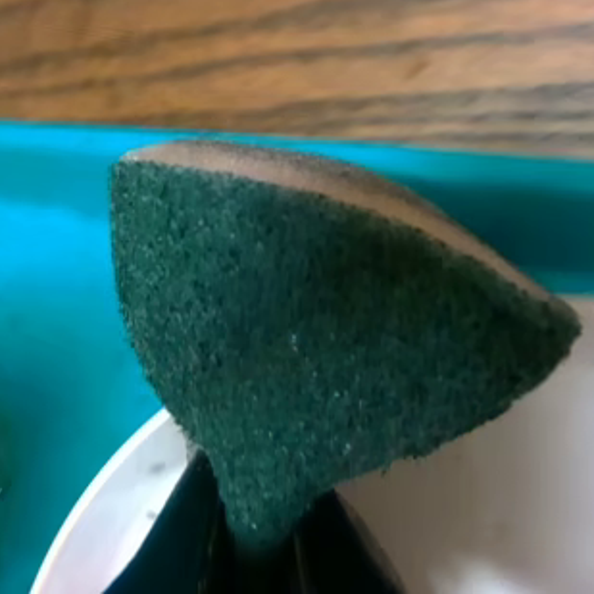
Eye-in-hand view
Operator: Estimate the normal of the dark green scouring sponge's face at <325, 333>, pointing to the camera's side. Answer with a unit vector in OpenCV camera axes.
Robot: x=-0.12, y=0.20, z=-0.97
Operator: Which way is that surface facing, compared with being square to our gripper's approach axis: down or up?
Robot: Up
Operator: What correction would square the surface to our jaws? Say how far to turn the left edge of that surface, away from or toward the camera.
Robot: Turn it 11 degrees toward the camera
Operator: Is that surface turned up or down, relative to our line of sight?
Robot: Down
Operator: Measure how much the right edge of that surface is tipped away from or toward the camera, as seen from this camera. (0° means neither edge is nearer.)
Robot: 4 degrees toward the camera
